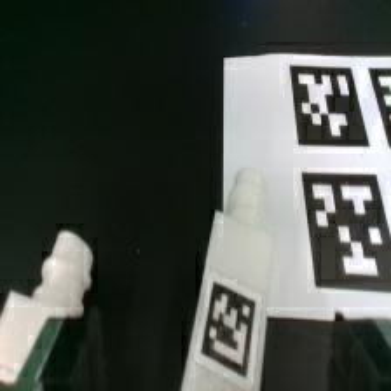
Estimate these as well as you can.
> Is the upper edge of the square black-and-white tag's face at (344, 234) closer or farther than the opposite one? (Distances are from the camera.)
farther
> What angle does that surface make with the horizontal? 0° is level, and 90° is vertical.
0°
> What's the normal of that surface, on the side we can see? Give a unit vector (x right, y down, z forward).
x=-0.06, y=-0.61, z=-0.79
